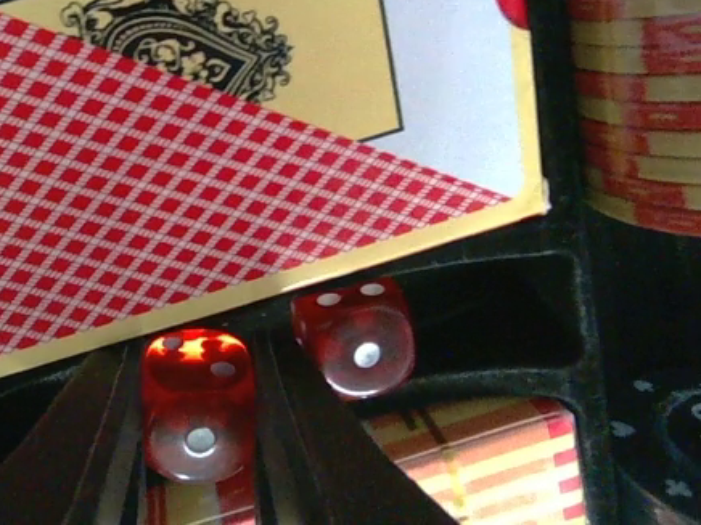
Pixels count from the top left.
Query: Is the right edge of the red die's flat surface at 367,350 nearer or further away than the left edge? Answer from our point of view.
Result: further away
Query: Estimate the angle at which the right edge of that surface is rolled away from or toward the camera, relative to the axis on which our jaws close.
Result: 10° away
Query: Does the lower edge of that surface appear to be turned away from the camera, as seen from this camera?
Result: yes
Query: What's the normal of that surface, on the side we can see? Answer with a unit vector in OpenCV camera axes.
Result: x=0.38, y=0.47, z=-0.80
